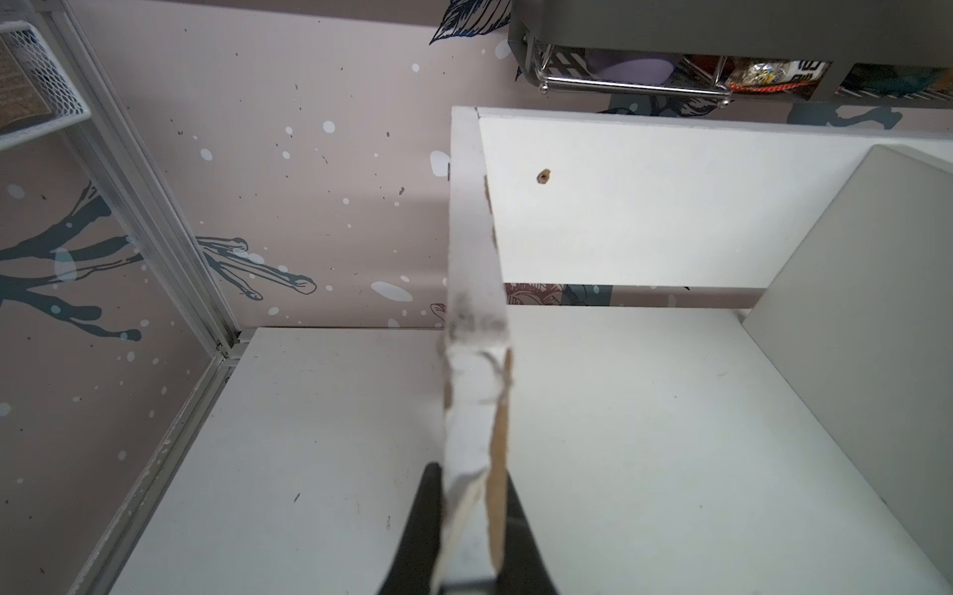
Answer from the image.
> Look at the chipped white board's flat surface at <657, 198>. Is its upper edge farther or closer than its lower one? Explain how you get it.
Normal (right, down, forward): (0.07, 0.65, -0.76)
Result: Closer.
